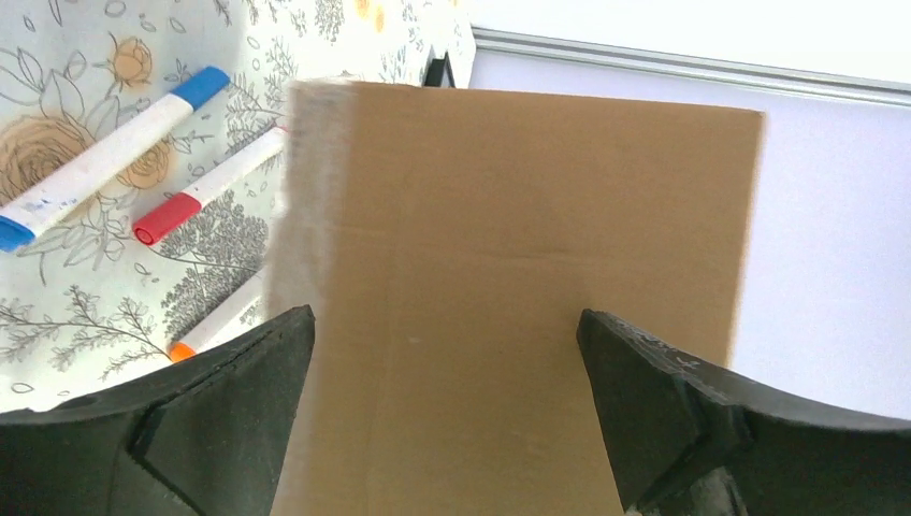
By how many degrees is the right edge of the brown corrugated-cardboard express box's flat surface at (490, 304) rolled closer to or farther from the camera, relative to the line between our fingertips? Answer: 6 degrees closer
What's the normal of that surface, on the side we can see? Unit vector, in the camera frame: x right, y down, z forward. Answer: [-0.10, -0.02, -0.99]
